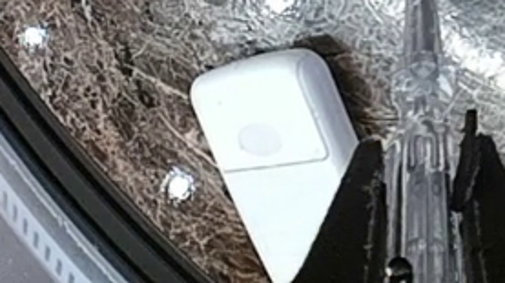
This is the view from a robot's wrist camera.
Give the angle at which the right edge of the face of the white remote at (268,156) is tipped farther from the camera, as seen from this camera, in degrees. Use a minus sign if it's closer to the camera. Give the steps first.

Normal (right, down, forward): (-0.60, 0.38, -0.71)
Result: -39

